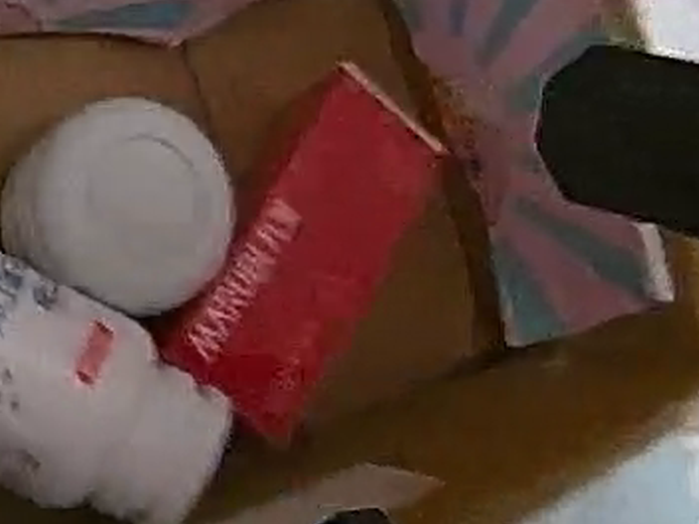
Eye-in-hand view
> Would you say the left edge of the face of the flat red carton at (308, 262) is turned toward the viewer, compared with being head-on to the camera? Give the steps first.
Normal (right, down, forward): x=0.55, y=-0.16, z=-0.82
Result: Yep.
